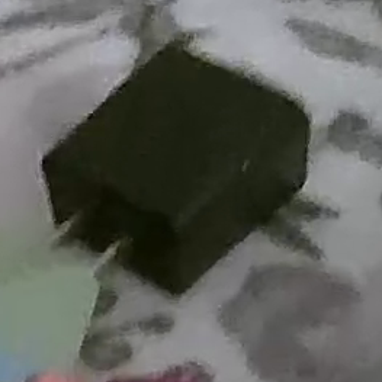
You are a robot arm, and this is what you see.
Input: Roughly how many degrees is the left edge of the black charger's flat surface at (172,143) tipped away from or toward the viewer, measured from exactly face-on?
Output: 4° away
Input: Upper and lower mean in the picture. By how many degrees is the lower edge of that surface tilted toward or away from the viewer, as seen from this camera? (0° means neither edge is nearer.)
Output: 45° toward
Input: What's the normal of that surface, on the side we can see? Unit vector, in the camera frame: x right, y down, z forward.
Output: (-0.03, -0.67, -0.75)
